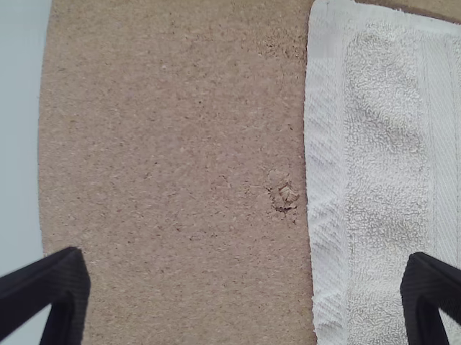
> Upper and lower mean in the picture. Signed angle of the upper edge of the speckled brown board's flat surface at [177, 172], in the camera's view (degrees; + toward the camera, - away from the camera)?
2
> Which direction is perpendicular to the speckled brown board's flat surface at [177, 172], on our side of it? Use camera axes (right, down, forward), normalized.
(0.01, 0.03, -1.00)
